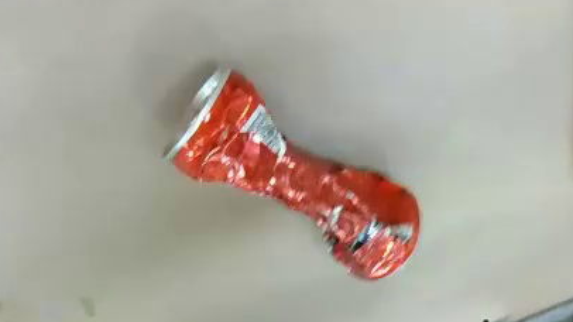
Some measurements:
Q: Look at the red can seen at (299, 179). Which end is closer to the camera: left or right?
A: left
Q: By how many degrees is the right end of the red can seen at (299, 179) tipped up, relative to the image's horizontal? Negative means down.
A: -32
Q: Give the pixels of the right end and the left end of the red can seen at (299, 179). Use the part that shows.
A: (414, 250) and (184, 109)
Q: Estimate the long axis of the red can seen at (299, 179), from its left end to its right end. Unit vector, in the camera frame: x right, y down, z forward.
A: x=0.82, y=0.51, z=0.26
